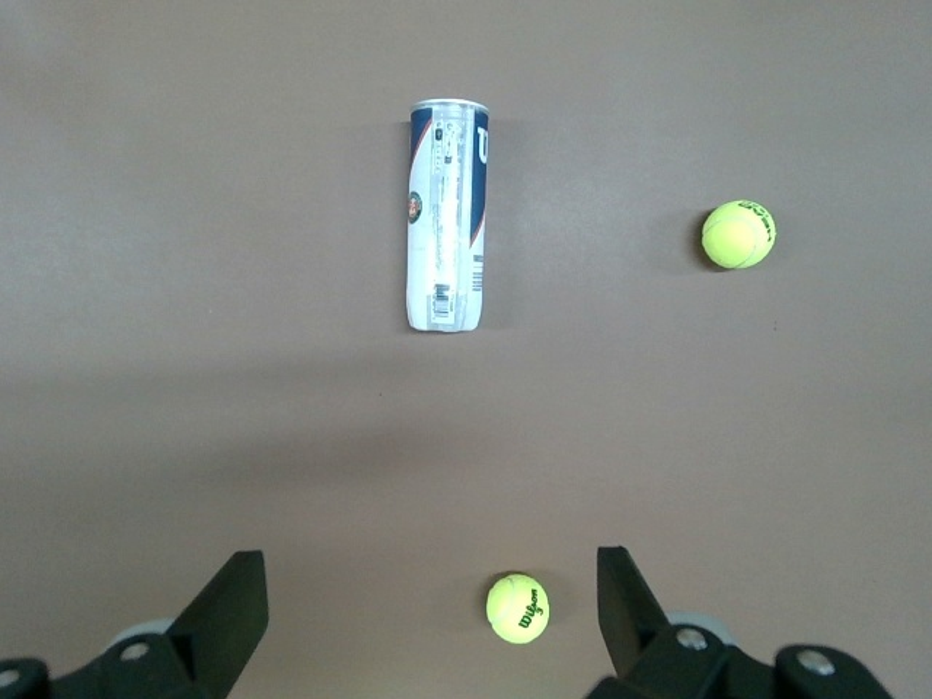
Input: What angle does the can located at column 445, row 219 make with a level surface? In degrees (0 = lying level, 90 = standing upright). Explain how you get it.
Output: Ends: upper column 448, row 98; lower column 442, row 330
Axis, lower to upper (right, down, forward): (0.03, -0.98, -0.17)
Up: (0.01, 0.14, -0.99)
Result: 2 deg
